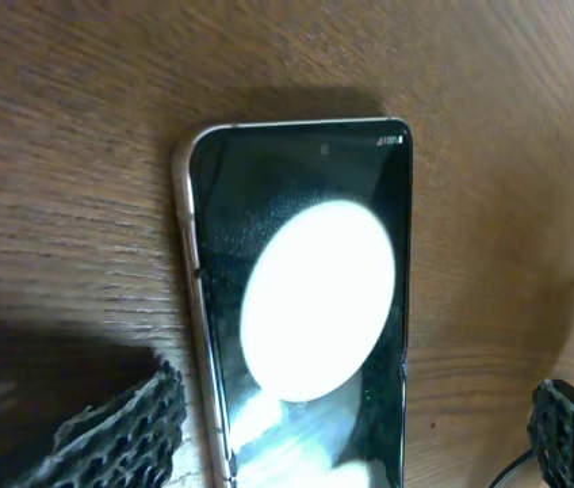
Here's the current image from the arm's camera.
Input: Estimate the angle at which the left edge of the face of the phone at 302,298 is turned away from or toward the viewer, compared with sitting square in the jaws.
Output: Toward by 45°.
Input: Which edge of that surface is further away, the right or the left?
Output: Right.
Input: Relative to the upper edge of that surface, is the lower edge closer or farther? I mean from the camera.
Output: Farther.
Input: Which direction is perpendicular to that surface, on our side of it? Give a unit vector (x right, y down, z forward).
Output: x=0.57, y=0.19, z=-0.80
